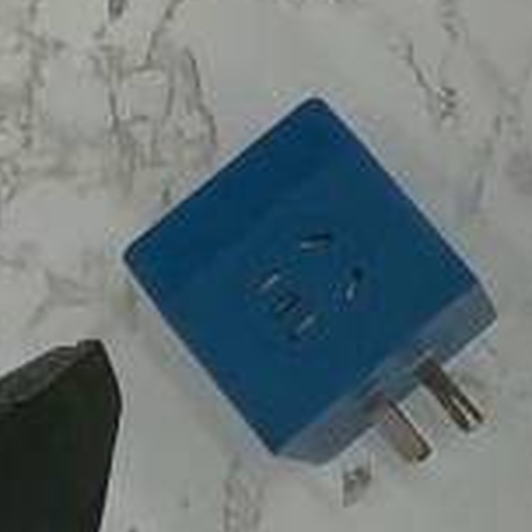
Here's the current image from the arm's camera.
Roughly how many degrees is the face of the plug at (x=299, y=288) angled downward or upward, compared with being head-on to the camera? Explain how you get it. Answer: Normal (right, down, forward): x=-0.25, y=-0.16, z=-0.96
Result: Up by 9°
